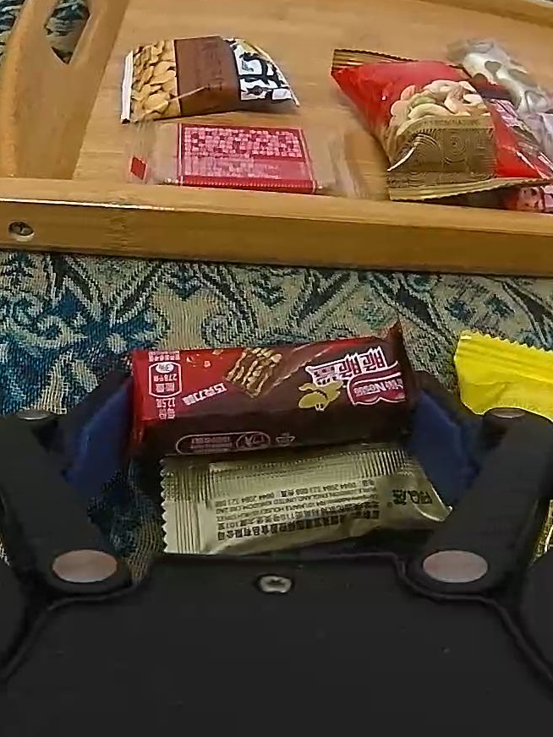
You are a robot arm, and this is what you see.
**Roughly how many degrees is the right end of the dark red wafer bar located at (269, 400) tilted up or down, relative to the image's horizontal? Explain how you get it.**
Ends: right (415, 382); left (122, 411)
Result: Up by 6 degrees.

